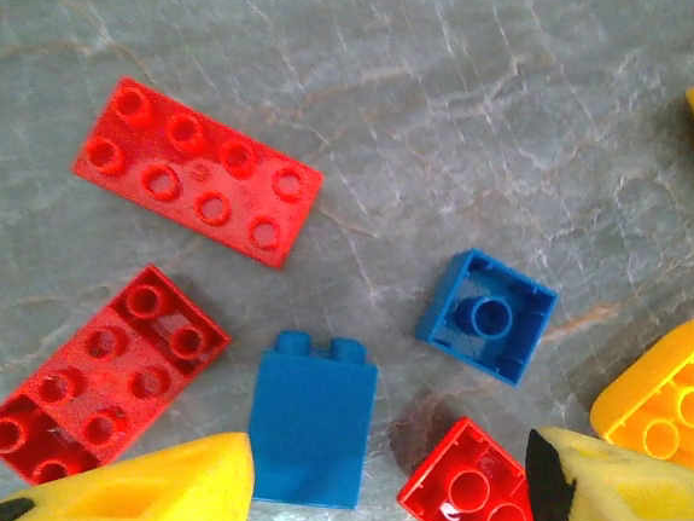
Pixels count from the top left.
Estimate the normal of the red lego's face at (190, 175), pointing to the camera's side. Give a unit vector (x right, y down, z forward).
(0.11, -0.09, -0.99)

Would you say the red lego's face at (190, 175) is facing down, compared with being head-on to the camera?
no

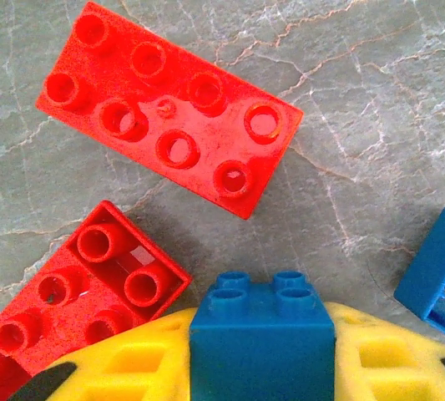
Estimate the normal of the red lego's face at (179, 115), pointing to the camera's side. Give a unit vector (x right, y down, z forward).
(-0.14, 0.02, -0.99)

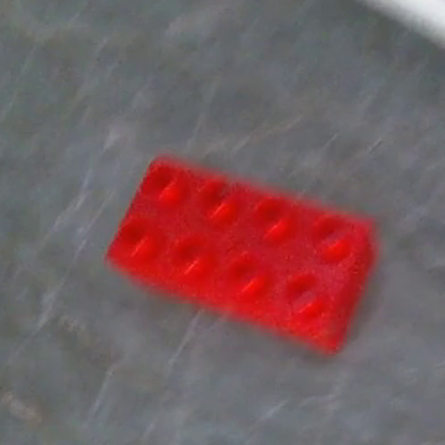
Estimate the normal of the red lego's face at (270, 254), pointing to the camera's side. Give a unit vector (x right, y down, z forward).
(-0.32, -0.40, -0.86)

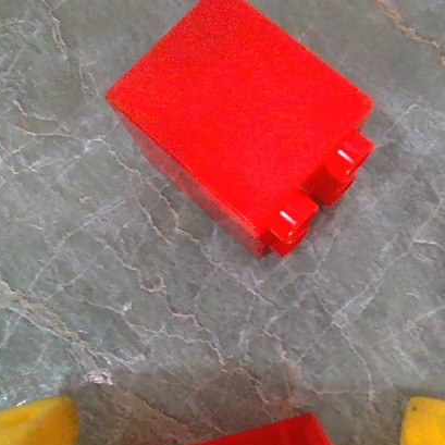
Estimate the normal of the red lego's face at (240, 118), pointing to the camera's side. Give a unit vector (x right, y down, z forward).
(-0.08, -0.20, -0.98)

